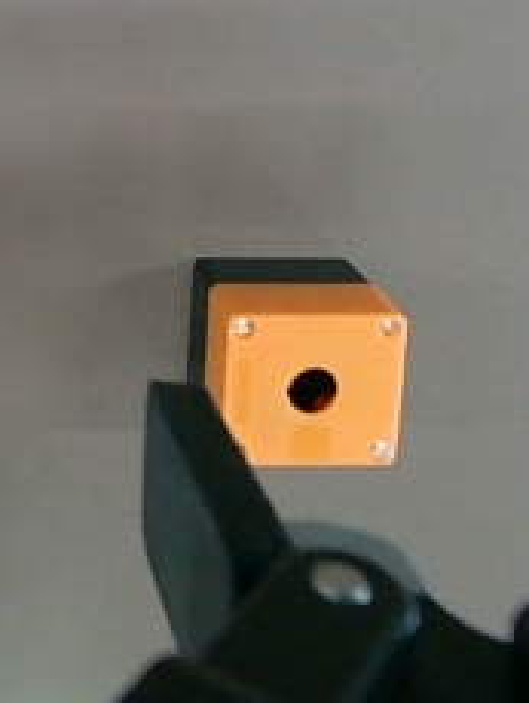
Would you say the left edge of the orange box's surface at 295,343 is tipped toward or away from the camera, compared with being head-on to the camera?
toward
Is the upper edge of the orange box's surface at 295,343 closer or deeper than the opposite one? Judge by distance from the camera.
closer
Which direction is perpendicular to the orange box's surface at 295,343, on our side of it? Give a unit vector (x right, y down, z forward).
[0.26, 0.44, -0.86]
